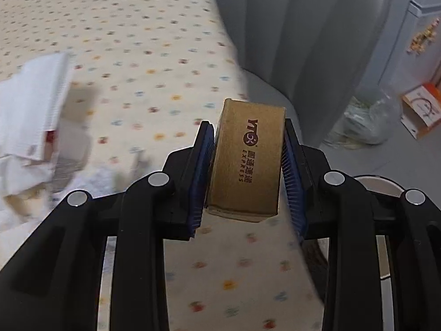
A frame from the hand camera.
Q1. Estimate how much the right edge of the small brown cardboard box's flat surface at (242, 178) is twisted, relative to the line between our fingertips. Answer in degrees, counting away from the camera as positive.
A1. 4

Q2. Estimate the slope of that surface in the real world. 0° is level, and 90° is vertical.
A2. 21 deg

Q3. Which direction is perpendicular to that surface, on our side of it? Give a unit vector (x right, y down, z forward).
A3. x=0.00, y=-0.12, z=-0.99

